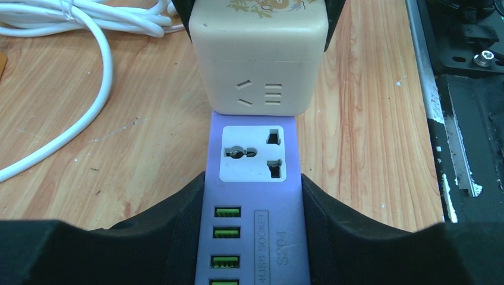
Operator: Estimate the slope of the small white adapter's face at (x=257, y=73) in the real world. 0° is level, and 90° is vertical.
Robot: 87°
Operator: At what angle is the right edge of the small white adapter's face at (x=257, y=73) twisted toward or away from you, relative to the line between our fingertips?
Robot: toward by 1°
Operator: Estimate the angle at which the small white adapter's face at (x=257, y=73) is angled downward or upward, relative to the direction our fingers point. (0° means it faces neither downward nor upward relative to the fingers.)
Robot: down by 10°
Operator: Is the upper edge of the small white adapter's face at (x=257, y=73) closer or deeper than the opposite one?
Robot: closer
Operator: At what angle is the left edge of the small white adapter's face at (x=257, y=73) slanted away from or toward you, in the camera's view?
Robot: away by 3°
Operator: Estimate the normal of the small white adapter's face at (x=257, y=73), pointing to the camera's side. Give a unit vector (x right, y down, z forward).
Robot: (-0.05, 0.86, -0.51)
